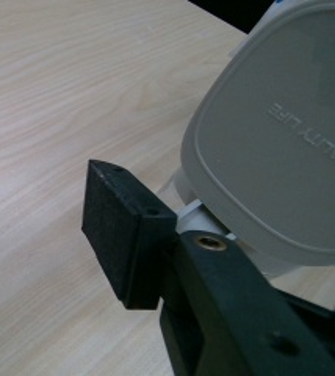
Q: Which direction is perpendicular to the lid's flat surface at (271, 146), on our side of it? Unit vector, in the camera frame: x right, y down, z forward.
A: x=-0.58, y=0.36, z=-0.73
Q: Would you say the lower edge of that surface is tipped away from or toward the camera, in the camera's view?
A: away
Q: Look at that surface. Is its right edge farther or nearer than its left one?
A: nearer
